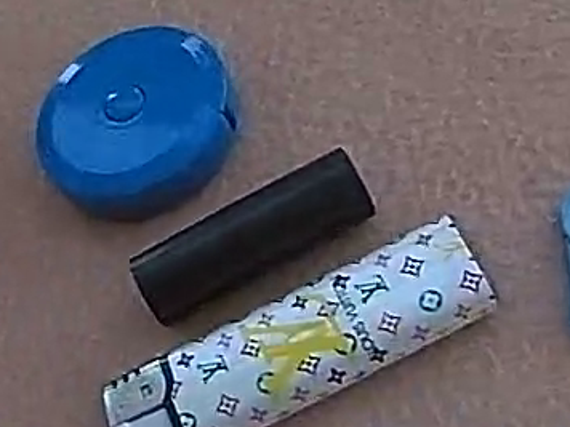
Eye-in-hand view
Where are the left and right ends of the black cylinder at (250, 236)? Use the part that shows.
(142, 296) and (359, 177)
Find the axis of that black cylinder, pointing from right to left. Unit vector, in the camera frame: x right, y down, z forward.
(-0.88, 0.48, 0.00)
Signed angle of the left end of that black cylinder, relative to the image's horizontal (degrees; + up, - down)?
-29
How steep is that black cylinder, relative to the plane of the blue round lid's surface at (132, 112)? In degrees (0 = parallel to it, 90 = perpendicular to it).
1 degree.
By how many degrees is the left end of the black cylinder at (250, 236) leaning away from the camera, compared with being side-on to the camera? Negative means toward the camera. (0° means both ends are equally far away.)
3
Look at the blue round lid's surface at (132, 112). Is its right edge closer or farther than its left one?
Closer.
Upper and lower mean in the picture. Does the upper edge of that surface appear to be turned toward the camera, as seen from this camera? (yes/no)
No.
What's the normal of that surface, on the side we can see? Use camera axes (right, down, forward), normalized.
(-0.25, -0.48, -0.84)
